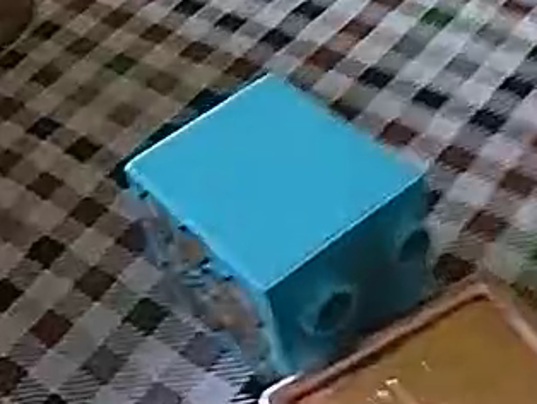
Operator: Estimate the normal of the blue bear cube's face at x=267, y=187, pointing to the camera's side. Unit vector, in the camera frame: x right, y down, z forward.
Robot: (-0.21, -0.68, -0.71)
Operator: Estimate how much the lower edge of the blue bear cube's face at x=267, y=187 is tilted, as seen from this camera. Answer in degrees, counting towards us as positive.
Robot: 45
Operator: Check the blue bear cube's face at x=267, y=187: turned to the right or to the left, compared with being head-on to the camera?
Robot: left
